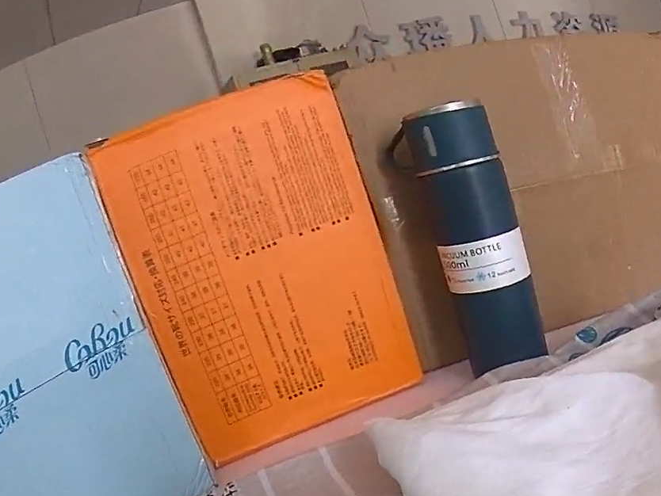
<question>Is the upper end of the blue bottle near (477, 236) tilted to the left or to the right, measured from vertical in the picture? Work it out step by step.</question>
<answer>Ends: upper (440, 105); lower (509, 369)
Result: Left</answer>
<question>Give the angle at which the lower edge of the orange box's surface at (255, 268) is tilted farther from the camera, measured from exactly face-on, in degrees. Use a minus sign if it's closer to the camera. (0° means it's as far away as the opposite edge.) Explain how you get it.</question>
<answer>Normal (right, down, forward): x=0.19, y=0.00, z=-0.98
Result: 2</answer>
